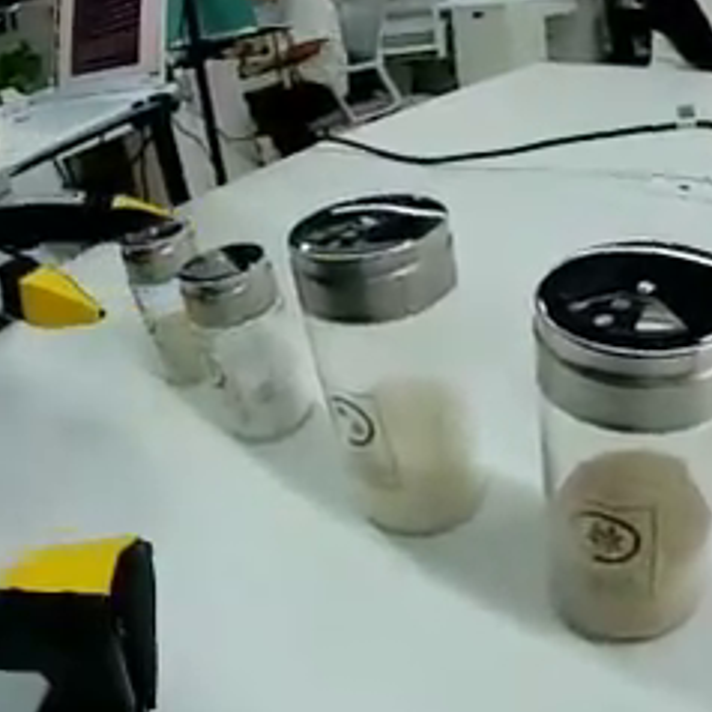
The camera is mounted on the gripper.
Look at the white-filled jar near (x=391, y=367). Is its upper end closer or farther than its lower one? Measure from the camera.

Closer.

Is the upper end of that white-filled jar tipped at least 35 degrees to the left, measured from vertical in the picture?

No.

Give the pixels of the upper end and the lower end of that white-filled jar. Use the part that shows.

(x=353, y=200) and (x=435, y=533)

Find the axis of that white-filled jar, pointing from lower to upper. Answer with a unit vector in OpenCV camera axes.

[-0.22, -0.84, -0.50]

